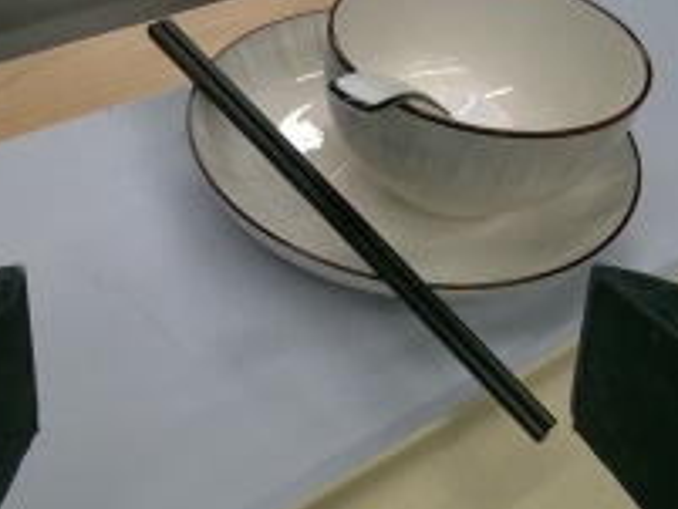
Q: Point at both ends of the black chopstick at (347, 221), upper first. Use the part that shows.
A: (153, 21) and (550, 432)
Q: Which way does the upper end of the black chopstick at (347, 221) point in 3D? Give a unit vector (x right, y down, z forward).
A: [-0.59, -0.65, 0.48]
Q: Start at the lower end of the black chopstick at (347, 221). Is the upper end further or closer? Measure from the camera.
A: Further
